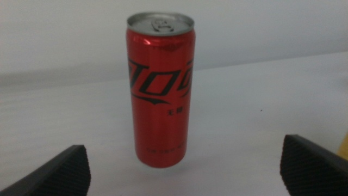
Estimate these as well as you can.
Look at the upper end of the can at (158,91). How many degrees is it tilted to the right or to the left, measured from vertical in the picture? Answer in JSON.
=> {"direction": "left", "degrees": 1}
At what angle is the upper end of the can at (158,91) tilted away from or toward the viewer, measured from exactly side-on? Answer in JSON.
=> {"direction": "toward", "degrees": 35}
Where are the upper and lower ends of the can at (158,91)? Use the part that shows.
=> (157,12) and (159,168)
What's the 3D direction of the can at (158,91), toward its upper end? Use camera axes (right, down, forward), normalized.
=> x=0.02, y=-0.84, z=-0.55
